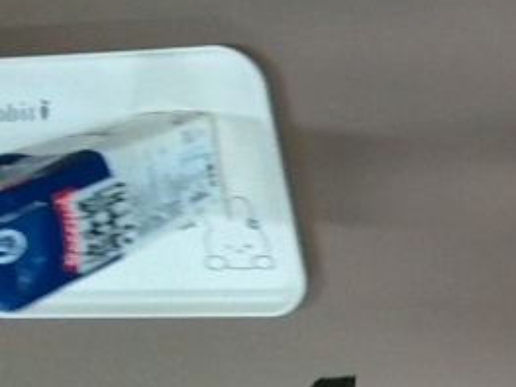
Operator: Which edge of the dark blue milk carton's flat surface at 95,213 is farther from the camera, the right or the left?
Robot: the right edge
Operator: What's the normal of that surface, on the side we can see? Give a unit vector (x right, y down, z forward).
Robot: x=0.85, y=-0.02, z=-0.53
